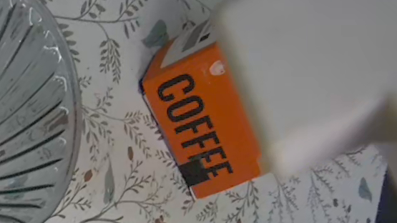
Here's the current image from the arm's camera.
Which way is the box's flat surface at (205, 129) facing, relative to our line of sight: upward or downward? Down.
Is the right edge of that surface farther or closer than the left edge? Closer.
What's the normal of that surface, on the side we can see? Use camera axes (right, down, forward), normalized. x=-0.23, y=0.53, z=-0.82
